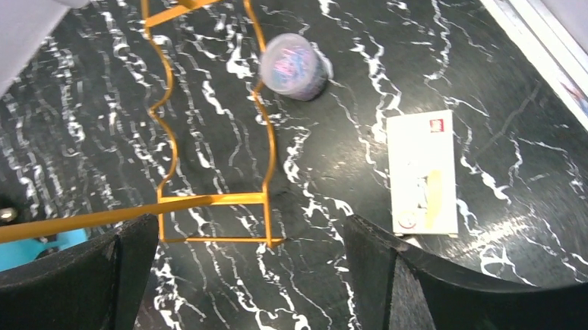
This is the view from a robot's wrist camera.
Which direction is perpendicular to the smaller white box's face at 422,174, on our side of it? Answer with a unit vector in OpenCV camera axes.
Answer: (-0.37, 0.01, -0.93)
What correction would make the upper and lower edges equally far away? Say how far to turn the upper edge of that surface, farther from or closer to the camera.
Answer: Turn it 2 deg farther from the camera
